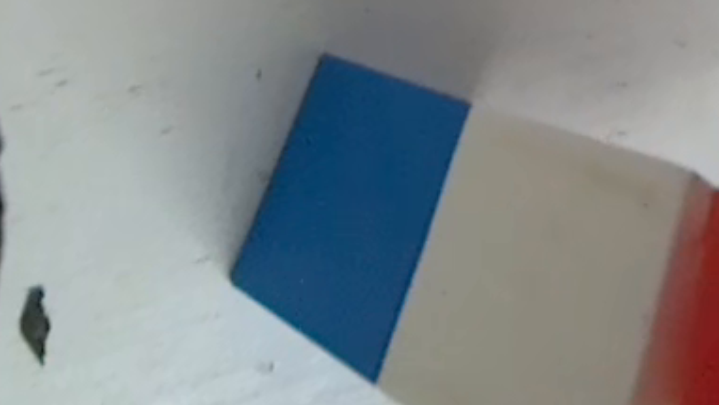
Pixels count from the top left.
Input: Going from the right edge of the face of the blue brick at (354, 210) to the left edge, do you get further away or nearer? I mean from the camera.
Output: further away
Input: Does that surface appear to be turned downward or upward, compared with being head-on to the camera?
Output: up
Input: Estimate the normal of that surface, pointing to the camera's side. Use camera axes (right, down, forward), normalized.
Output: (-0.75, -0.30, -0.59)
